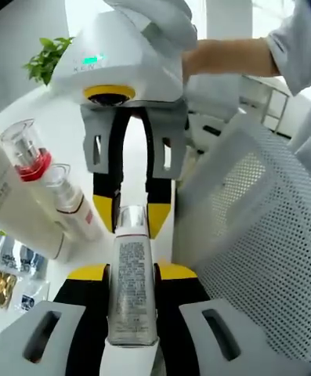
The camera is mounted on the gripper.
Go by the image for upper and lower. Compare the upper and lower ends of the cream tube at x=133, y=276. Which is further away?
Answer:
Upper
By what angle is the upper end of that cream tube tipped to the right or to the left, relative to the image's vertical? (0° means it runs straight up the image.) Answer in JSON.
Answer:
{"direction": "right", "degrees": 1}
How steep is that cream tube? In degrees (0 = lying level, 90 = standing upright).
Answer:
20°
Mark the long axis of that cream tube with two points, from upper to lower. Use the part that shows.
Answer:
x=133, y=205 and x=131, y=346
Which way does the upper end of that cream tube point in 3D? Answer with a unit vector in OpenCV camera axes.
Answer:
x=-0.11, y=-0.49, z=0.86
